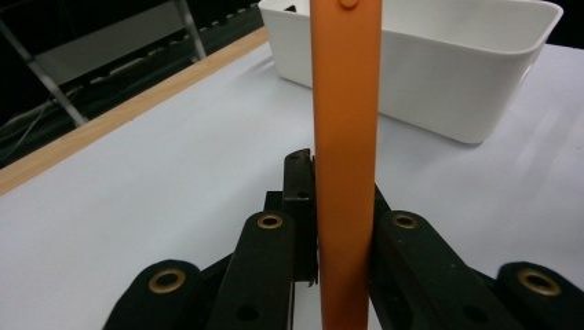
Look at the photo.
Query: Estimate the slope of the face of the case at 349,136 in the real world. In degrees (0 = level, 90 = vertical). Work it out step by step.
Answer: Normal (right, down, forward): x=-0.05, y=0.32, z=-0.95
Up: x=-0.13, y=-0.68, z=-0.72
Result: 62°
